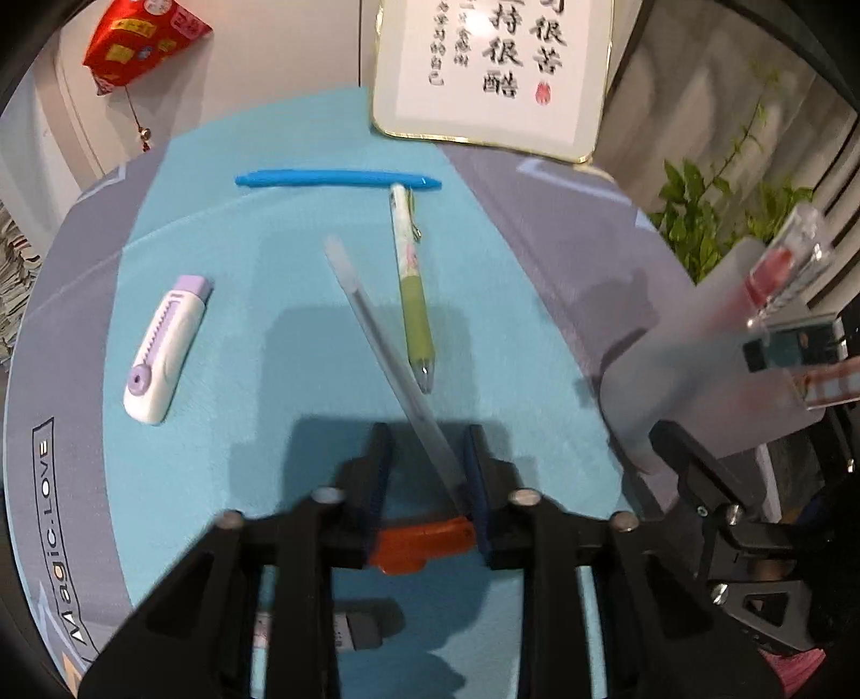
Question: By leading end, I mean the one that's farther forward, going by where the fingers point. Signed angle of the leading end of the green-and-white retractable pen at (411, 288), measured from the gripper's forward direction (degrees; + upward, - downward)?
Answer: 51

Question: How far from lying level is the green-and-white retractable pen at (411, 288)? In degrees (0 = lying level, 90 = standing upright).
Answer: 1°

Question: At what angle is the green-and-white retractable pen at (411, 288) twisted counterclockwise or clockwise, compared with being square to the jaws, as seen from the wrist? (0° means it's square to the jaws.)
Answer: 11° CCW

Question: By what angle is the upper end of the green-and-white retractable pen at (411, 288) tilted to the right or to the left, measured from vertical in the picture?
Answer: 8° left

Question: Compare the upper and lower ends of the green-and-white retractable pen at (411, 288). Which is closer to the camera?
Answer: lower

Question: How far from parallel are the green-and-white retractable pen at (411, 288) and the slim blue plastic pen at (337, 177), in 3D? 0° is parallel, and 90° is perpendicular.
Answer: 80°

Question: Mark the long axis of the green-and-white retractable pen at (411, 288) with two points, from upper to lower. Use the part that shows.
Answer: (398, 184) and (426, 393)

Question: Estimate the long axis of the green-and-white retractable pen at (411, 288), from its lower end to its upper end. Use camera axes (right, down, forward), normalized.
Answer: x=-0.14, y=-0.90, z=0.41

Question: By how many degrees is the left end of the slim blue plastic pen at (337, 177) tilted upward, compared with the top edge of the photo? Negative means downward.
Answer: 1

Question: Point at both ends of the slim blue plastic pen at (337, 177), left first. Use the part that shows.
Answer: (234, 181) and (441, 185)

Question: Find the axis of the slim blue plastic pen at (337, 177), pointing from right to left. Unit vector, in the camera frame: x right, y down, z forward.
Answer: x=-0.99, y=-0.08, z=-0.10

